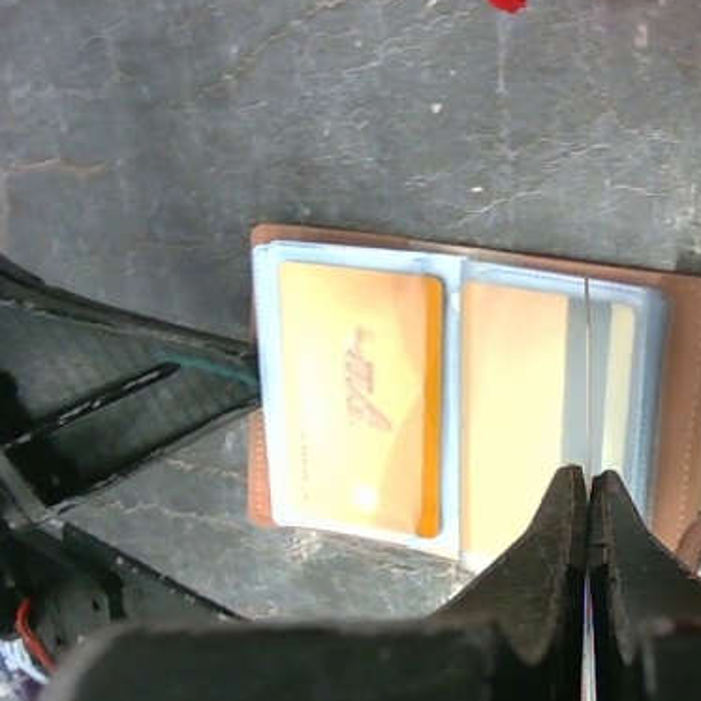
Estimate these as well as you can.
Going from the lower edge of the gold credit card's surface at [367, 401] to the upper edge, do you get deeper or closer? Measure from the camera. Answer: Closer
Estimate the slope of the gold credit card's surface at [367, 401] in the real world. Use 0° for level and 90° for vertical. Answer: 10°
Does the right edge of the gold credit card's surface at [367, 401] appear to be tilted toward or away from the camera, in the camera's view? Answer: Toward the camera
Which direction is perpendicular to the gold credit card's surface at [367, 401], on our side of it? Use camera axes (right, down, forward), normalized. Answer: [-0.58, 0.20, -0.79]
